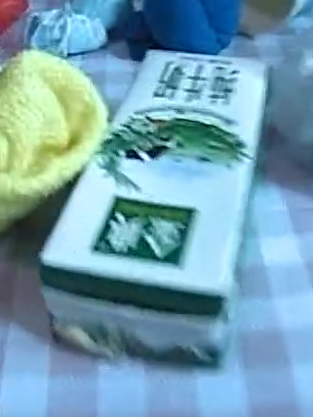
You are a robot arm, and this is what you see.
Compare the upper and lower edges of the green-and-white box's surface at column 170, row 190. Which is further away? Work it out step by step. Normal (right, down, forward): (0.00, -0.73, -0.68)
Result: the upper edge
